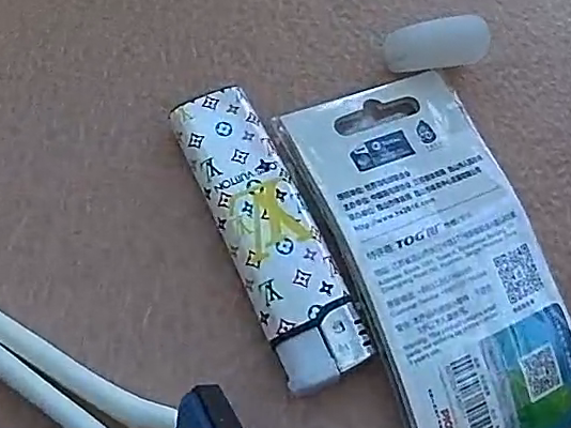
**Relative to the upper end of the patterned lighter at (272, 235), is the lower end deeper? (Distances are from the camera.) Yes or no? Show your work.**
Ends: lower (335, 381); upper (201, 93)
Axis, upper to lower (right, down, forward): x=0.43, y=0.85, z=-0.30
Result: no

